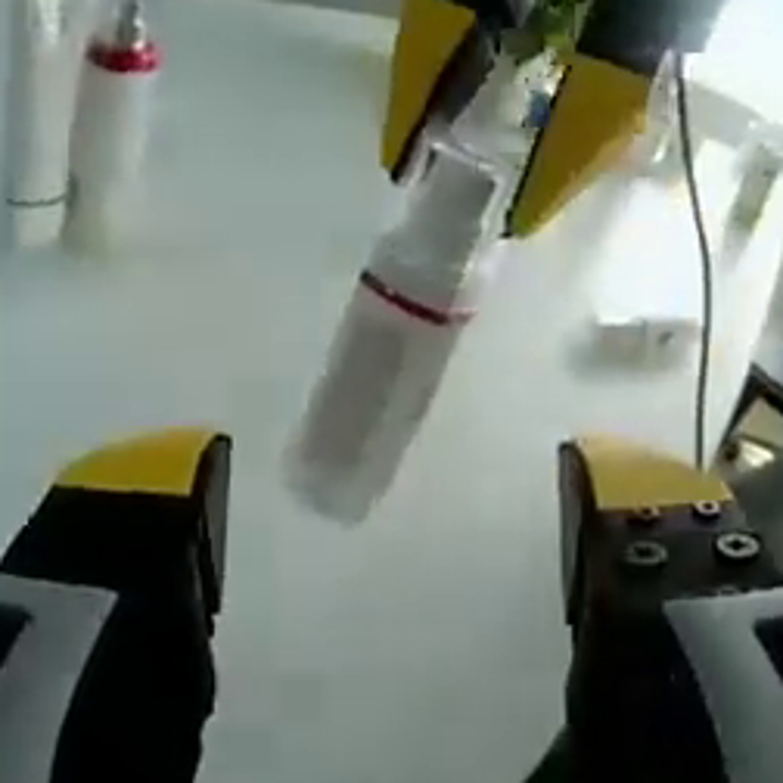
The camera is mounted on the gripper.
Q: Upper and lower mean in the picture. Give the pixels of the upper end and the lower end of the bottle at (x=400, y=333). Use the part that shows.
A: (x=479, y=152) and (x=317, y=512)
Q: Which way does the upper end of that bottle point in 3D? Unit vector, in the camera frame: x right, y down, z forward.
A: (0.36, -0.78, -0.51)
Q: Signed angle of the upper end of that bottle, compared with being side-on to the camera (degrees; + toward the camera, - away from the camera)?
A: 29
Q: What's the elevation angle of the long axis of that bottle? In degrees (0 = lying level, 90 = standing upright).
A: 83 degrees
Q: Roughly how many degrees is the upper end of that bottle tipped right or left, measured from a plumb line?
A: 2 degrees right
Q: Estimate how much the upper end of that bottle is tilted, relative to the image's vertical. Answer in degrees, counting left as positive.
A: -24
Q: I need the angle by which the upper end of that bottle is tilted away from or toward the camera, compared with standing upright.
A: 7 degrees away
